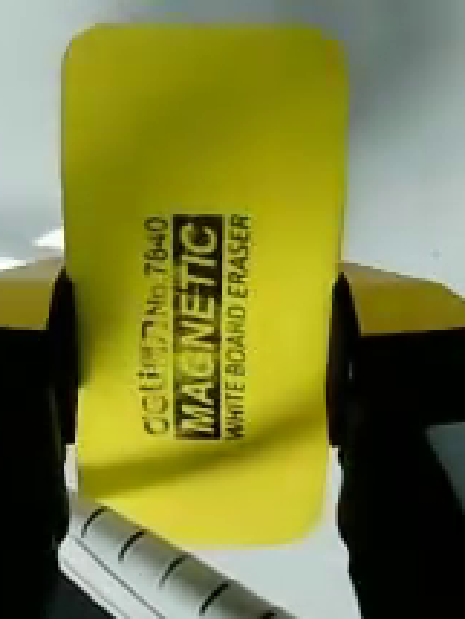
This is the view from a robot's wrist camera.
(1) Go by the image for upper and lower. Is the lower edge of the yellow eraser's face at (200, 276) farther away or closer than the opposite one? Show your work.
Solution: Normal (right, down, forward): (0.05, 0.34, -0.94)
Result: Farther away.
